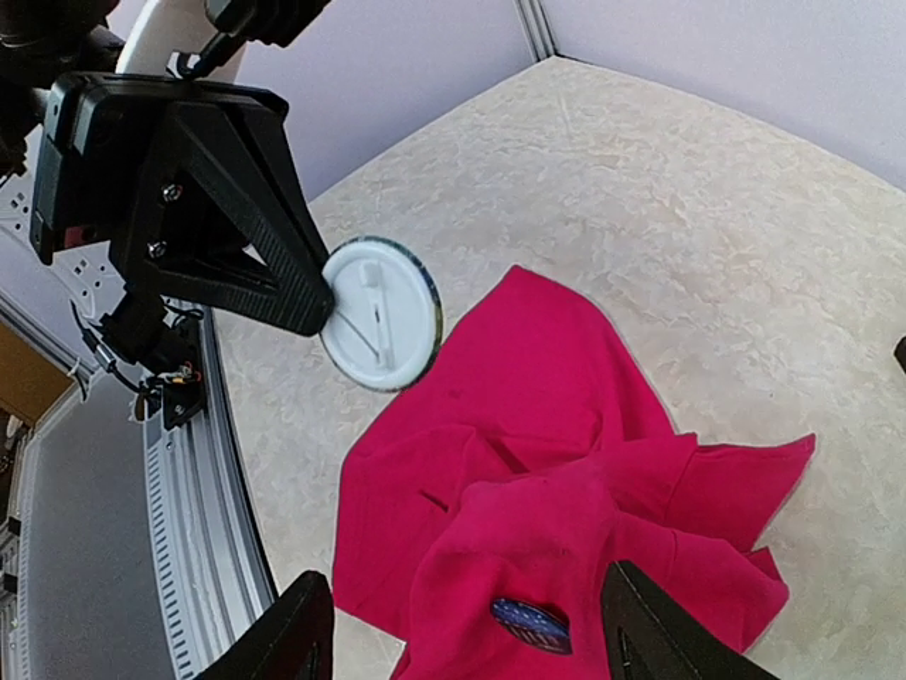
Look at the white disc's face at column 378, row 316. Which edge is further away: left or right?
Left.
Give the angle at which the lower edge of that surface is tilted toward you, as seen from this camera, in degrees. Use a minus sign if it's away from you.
-16
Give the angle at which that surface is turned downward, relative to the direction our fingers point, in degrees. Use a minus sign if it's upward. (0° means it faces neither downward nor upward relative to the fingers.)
-8
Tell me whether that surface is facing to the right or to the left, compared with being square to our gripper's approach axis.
Left.
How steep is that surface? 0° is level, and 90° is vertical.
50°.
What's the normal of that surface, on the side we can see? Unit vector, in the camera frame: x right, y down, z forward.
[-0.47, 0.26, -0.85]
